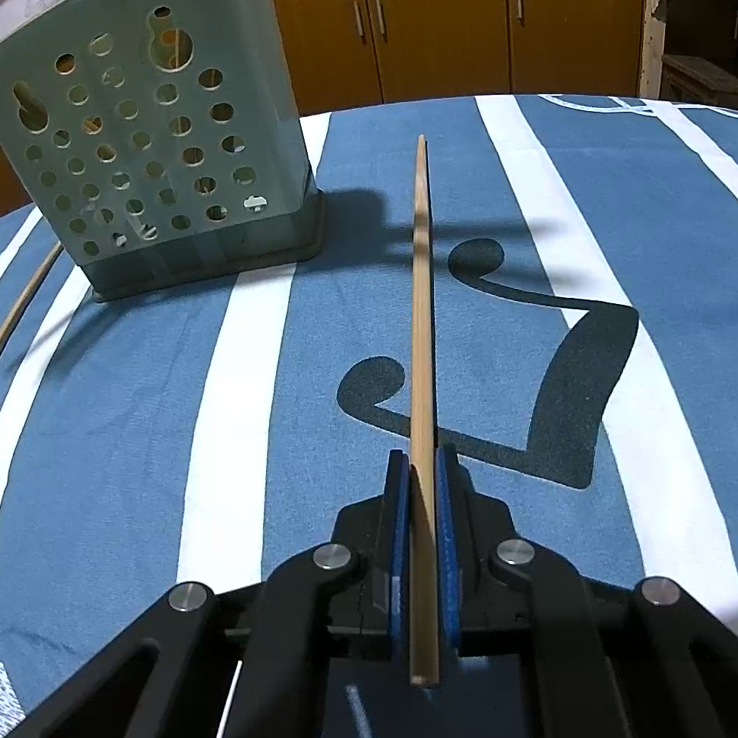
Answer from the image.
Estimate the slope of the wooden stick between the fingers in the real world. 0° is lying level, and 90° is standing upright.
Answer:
2 degrees
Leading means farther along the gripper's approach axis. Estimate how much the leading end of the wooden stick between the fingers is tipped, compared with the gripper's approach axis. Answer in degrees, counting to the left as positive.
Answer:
0
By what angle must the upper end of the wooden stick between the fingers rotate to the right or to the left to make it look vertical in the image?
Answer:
0 degrees
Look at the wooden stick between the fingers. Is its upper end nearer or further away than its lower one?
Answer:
further away
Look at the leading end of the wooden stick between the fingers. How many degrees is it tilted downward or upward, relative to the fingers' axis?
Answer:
33 degrees up
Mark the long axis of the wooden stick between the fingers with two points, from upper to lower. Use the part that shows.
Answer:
(421, 135) and (424, 685)
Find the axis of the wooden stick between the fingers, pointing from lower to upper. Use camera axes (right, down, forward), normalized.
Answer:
(0.07, -0.78, 0.63)
